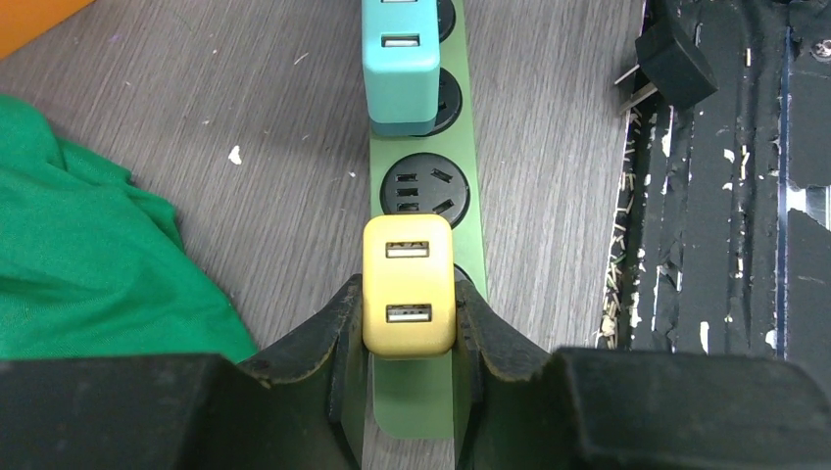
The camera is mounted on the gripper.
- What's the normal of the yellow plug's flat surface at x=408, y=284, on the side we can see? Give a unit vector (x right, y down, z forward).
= x=0.00, y=-0.20, z=-0.98
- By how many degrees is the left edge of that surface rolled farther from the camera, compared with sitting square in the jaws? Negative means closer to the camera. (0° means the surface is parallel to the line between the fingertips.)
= 0
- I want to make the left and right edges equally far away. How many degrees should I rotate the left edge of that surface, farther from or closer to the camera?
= turn it 1° closer to the camera
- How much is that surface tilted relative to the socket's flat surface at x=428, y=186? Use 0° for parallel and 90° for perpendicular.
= 2°
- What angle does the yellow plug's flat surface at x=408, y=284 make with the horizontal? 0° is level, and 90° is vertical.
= 5°
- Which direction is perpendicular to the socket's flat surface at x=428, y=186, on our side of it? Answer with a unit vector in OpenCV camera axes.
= x=-0.03, y=-0.23, z=-0.97
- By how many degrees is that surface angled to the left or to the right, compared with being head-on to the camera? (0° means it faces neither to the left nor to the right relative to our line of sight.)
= 0°
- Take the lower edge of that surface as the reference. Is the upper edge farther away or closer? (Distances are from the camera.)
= farther away
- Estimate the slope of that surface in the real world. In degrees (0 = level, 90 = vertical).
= 3°
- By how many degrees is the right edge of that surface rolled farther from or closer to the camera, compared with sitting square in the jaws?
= 2° closer
